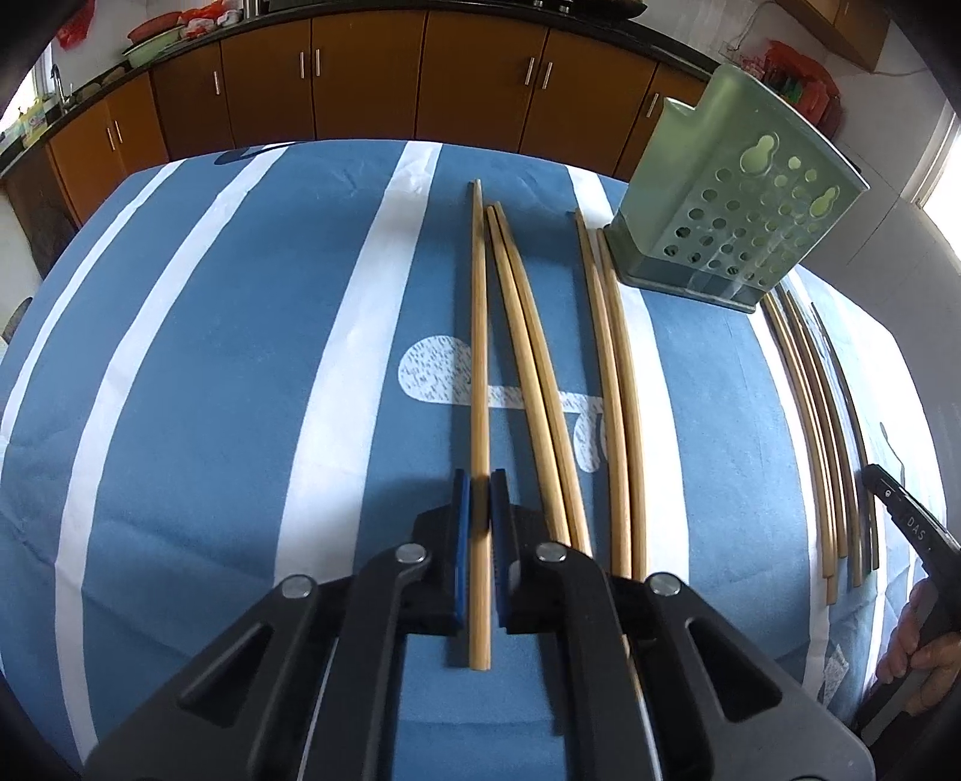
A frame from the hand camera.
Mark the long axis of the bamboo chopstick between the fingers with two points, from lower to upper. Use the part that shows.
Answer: (482, 670) and (477, 180)
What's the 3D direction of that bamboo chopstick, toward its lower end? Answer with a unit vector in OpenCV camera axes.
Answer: [0.01, 0.88, -0.47]
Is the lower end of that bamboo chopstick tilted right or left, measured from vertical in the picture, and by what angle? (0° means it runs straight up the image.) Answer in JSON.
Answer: {"direction": "none", "degrees": 0}
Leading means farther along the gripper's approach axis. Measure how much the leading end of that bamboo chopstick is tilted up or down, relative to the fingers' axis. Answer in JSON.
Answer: {"direction": "up", "degrees": 47}
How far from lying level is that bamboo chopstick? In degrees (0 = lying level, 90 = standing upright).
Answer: 0°.
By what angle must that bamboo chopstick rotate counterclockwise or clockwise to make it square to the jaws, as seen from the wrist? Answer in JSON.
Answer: {"turn": "none", "degrees": 0}
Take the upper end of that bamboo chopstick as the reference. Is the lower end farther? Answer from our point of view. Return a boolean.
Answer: False
